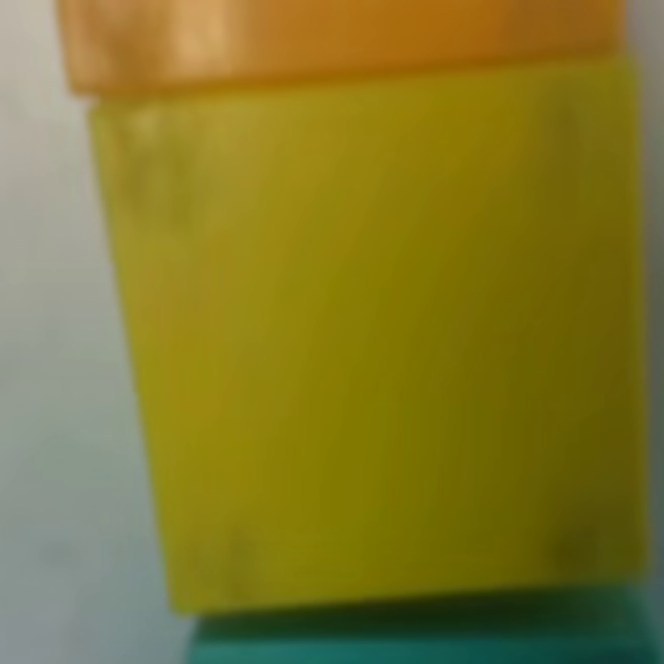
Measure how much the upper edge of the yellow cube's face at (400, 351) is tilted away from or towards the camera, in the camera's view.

Towards the camera by 8°

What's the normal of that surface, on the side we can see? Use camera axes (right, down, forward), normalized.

(-0.02, 0.12, -0.99)

